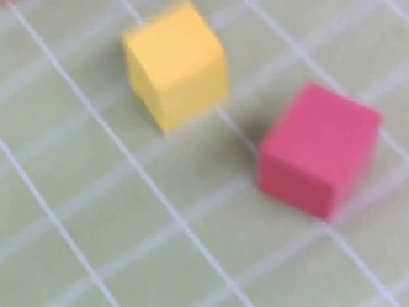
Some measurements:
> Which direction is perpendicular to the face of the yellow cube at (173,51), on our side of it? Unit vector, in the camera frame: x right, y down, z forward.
x=-0.06, y=-0.49, z=-0.87
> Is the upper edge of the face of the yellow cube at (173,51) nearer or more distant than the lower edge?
More distant.
